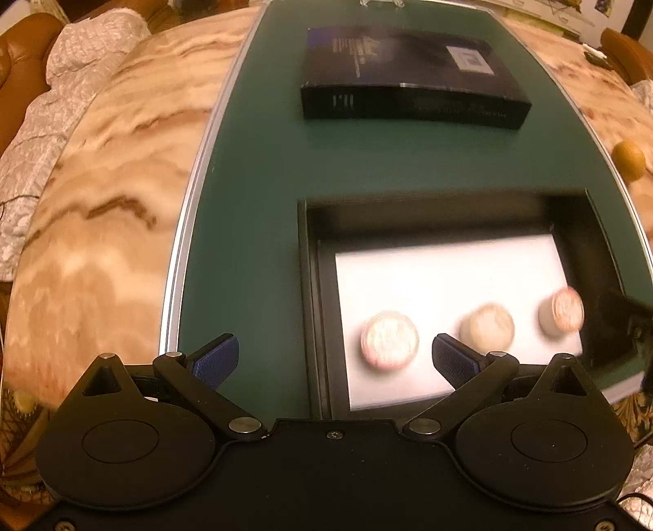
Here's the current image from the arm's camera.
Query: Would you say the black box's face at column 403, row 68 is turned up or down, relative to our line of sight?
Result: Up
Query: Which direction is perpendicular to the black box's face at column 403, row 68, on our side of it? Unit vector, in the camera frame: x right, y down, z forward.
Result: [-0.05, -0.37, -0.93]
